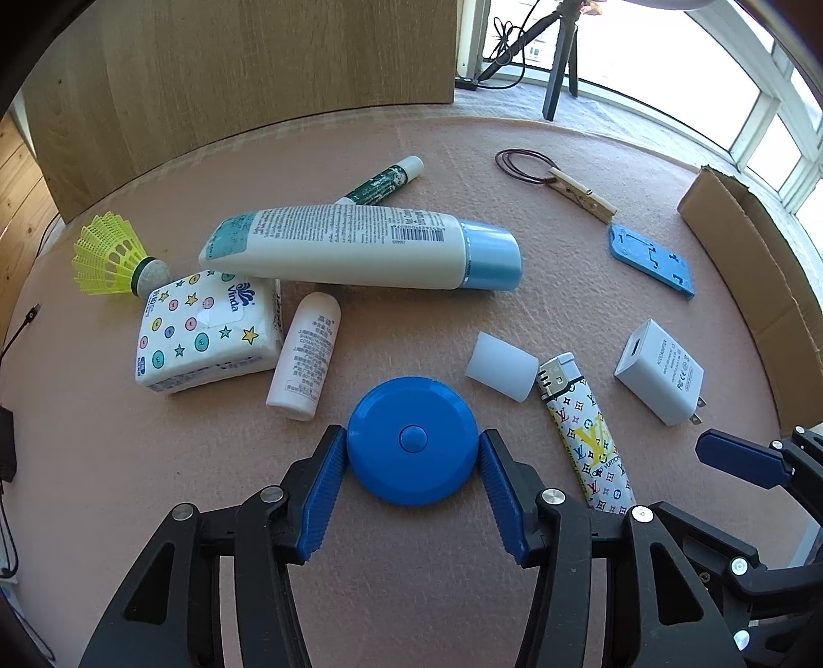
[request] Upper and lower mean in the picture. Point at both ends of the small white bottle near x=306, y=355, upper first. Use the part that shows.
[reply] x=325, y=292 and x=289, y=418
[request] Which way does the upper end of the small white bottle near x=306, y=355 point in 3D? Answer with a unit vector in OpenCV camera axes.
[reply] (0.12, -0.86, 0.50)
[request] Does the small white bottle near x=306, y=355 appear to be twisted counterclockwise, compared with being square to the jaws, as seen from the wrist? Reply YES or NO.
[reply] NO
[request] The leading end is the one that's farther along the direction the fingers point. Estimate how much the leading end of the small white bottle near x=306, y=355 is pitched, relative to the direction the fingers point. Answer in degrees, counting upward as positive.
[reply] 47
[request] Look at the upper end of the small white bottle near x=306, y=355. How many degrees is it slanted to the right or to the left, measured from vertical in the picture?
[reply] 16 degrees right
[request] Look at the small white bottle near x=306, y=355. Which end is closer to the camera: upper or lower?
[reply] lower
